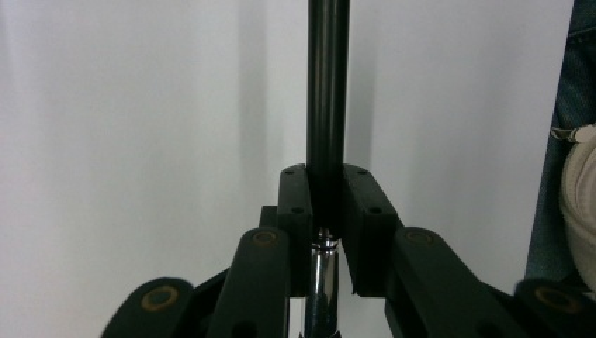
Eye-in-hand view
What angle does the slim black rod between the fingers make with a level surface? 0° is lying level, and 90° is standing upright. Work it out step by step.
Ends: upper <326, 0>; lower <326, 234>
Axis, lower to upper (right, down, forward): x=-0.02, y=-0.96, z=-0.29
Up: x=-0.04, y=0.18, z=-0.98
Result: 7 deg

